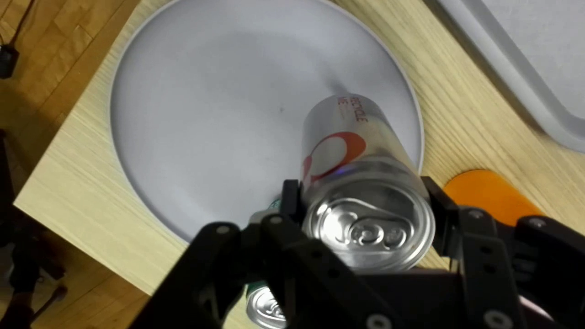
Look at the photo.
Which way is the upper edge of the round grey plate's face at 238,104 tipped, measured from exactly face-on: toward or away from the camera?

toward

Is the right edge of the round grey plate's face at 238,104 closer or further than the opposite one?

closer

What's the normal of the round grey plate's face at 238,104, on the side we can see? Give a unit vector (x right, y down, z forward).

[-0.12, 0.49, -0.86]

